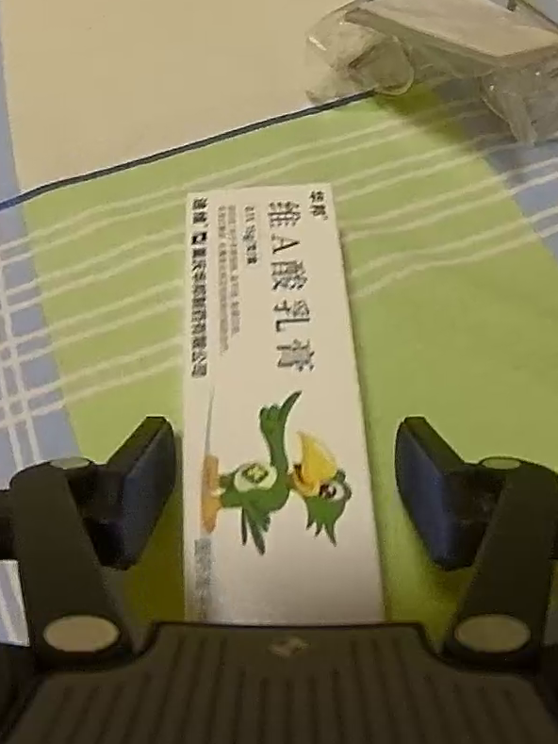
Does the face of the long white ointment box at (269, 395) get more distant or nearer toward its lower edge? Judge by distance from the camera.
nearer
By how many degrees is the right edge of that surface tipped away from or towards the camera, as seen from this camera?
4 deg towards
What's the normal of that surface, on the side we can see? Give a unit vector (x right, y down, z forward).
(-0.05, -0.43, -0.90)
